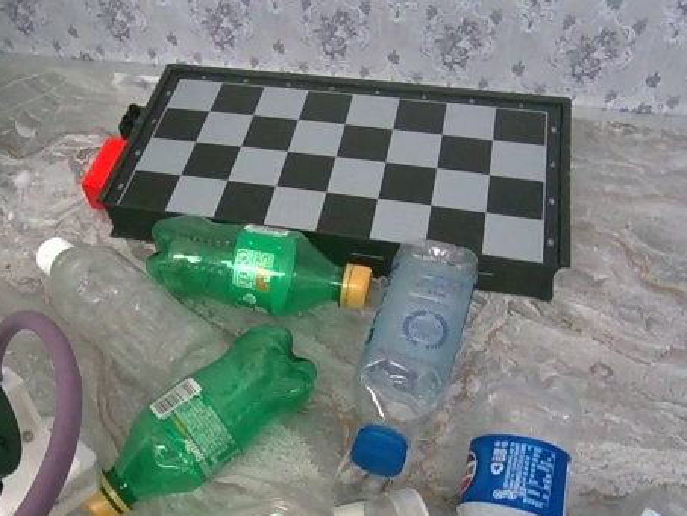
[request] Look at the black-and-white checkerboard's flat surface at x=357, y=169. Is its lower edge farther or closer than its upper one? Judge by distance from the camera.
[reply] Closer.
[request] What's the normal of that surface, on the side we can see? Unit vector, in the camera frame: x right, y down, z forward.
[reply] (0.03, -0.64, -0.77)
